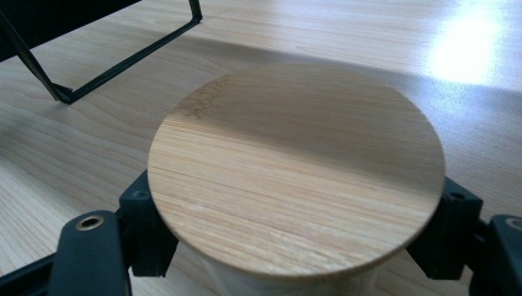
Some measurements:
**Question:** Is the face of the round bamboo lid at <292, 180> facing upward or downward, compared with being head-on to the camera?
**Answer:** Upward

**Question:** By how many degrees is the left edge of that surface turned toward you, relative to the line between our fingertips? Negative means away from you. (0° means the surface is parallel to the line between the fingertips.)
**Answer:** -6

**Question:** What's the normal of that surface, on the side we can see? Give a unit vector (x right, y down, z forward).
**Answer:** (-0.09, -0.69, -0.72)

